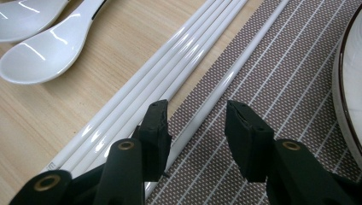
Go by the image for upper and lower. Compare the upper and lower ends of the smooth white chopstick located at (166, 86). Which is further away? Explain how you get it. Ends: lower (88, 171); upper (246, 0)
Axis, upper to lower (right, down, forward): [-0.65, 0.74, -0.17]
Result: upper
